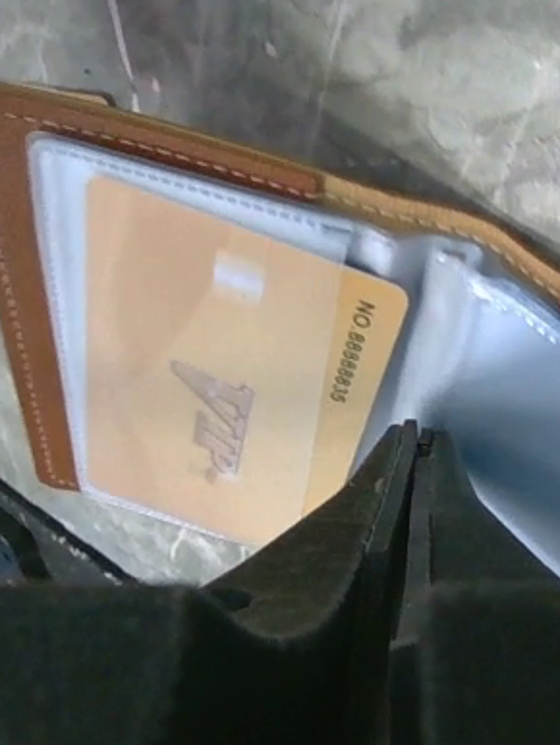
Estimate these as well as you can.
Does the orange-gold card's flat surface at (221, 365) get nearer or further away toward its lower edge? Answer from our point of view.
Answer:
further away
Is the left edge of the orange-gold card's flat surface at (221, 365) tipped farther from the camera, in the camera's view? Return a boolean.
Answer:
true
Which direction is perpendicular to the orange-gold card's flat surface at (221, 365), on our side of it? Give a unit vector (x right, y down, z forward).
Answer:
x=-0.37, y=0.63, z=-0.69
